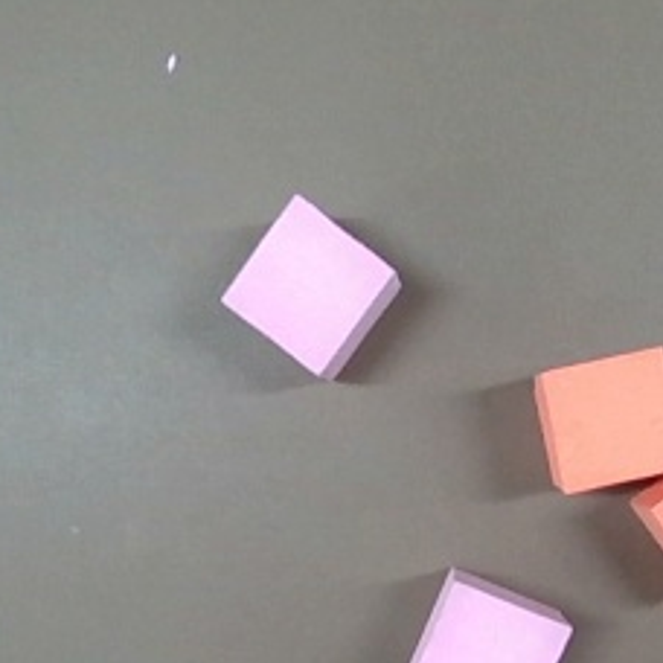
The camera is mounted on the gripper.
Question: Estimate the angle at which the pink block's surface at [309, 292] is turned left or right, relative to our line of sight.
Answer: 7 degrees left

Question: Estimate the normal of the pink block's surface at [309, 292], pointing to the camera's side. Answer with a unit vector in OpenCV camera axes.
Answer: x=-0.10, y=-0.10, z=-0.99

